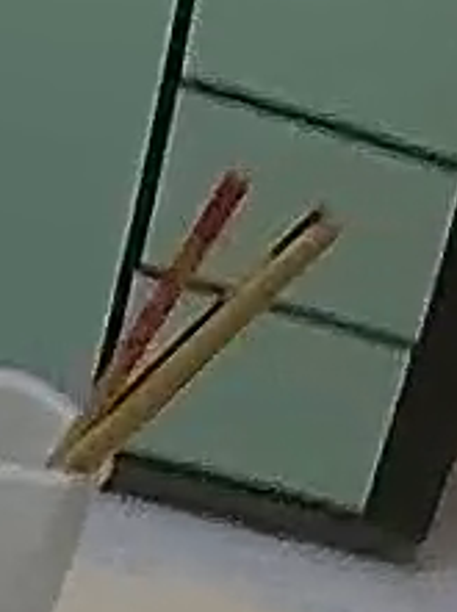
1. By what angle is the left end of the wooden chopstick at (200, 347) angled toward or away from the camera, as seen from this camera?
12 degrees away
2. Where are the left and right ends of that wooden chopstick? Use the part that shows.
(63, 474) and (335, 218)
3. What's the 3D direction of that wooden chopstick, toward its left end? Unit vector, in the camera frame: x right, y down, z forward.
(-0.72, 0.67, 0.18)
